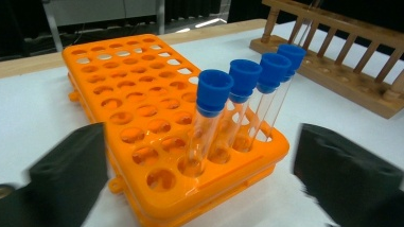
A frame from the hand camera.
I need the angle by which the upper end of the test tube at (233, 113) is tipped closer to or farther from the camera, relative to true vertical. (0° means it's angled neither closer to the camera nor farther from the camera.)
Closer by 4°

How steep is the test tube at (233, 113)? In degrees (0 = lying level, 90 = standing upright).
86°

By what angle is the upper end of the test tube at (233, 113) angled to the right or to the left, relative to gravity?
Right by 2°

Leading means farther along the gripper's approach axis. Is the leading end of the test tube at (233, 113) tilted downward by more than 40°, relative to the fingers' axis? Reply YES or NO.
YES

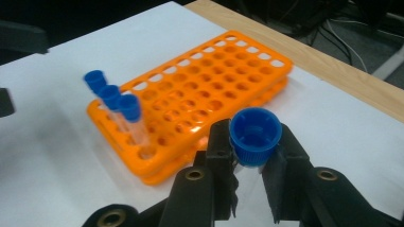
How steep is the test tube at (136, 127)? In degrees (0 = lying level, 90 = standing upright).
83°

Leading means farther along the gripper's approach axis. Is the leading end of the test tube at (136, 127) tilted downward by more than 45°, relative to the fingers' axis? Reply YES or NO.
YES

